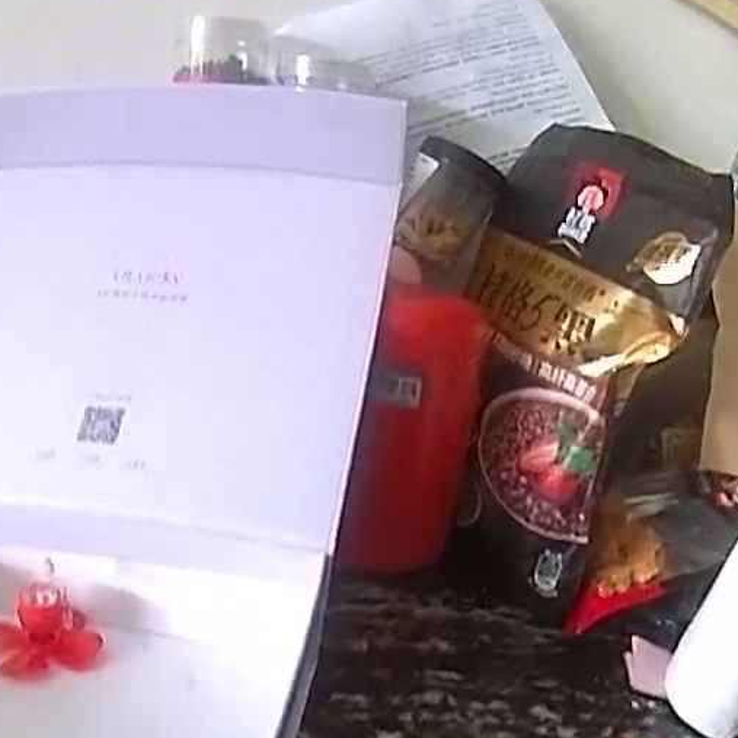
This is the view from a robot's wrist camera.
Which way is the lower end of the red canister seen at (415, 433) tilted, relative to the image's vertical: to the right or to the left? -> To the left.
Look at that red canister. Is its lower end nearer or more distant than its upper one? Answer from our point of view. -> More distant.
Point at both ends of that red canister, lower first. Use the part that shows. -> (387, 577) and (440, 290)
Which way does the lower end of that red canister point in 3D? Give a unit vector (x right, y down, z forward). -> [-0.16, 0.96, 0.24]
